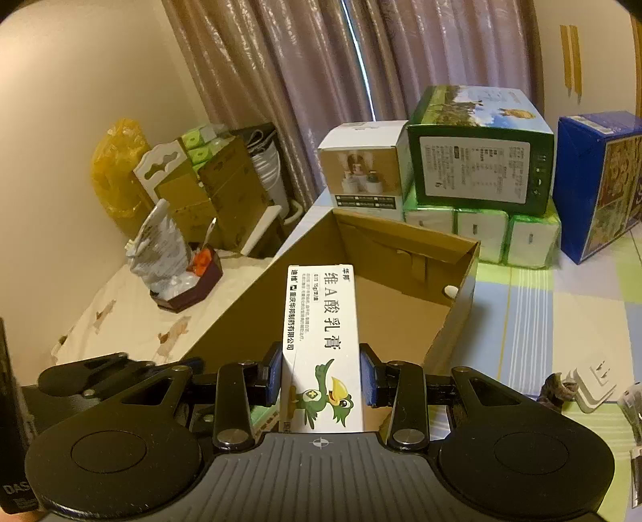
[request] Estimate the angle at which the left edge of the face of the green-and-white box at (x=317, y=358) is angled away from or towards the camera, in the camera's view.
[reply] 4° away
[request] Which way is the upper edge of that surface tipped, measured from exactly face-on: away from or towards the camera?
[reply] away
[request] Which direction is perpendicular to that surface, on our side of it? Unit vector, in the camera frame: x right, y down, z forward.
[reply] x=-0.06, y=-0.65, z=-0.76
